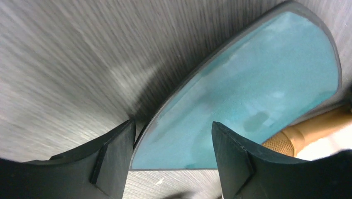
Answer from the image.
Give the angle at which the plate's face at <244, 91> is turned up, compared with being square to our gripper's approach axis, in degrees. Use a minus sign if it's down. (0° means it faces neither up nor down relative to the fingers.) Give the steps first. Normal (right, down, forward): (0.32, 0.66, -0.68)
Fingers: (0.00, -0.76, 0.65)
Result: 6
